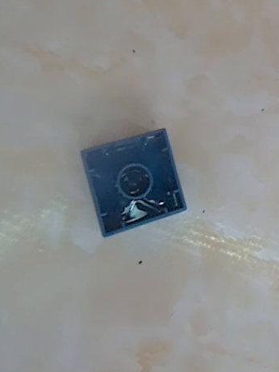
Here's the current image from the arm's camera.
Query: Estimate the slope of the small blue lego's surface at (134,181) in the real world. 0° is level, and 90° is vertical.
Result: 2 degrees
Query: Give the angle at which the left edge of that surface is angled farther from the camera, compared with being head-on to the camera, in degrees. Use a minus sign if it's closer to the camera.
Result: -2
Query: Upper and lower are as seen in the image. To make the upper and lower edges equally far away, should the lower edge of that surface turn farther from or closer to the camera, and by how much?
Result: Turn it farther from the camera by 4 degrees
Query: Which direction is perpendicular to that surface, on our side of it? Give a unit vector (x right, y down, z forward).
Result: (0.05, -0.06, -1.00)
